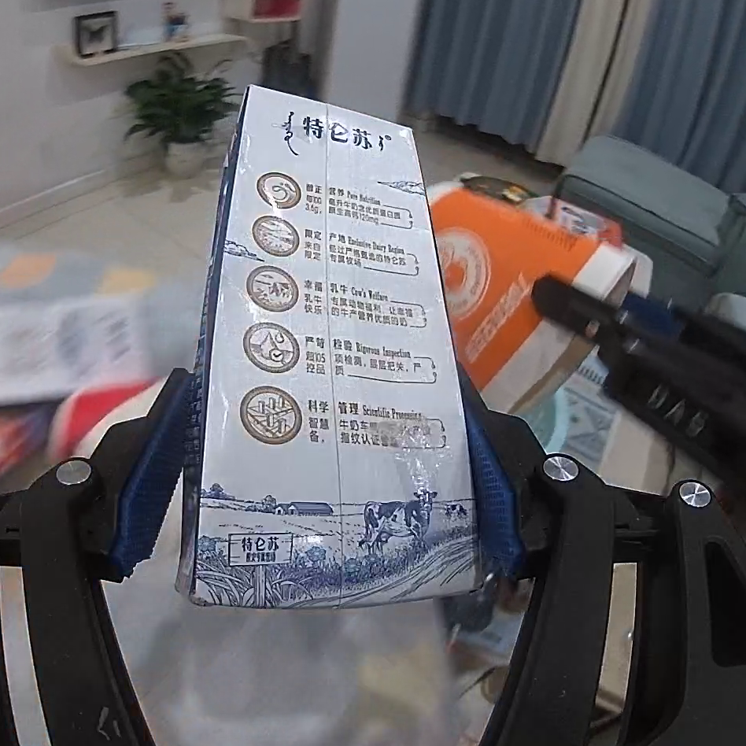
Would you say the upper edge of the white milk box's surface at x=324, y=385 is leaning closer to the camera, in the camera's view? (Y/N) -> N
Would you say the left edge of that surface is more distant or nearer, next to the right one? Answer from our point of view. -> Nearer
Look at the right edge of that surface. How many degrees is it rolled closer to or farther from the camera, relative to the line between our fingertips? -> 16 degrees farther
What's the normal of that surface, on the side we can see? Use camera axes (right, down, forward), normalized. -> x=0.39, y=-0.33, z=-0.86
